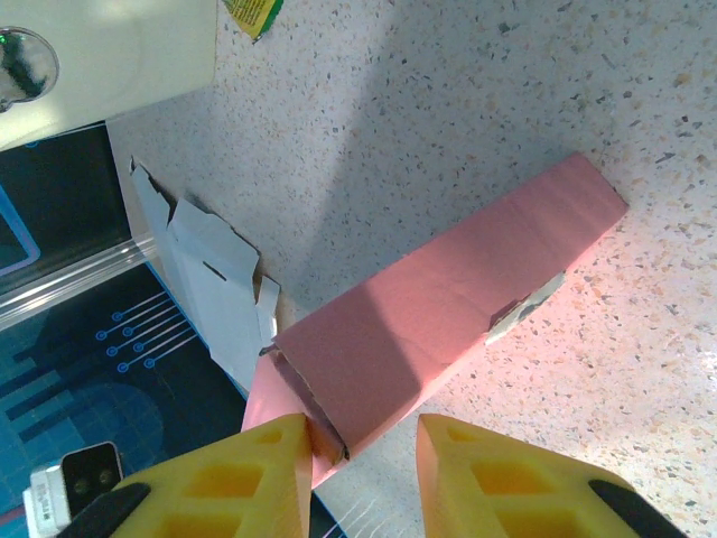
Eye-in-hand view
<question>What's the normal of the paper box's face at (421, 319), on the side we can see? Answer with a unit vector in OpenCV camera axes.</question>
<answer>x=0.25, y=-0.51, z=-0.82</answer>
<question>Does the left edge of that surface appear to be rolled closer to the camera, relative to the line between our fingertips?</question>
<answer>yes</answer>
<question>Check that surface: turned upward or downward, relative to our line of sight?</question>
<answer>up</answer>
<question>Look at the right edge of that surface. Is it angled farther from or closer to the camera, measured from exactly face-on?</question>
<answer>farther</answer>
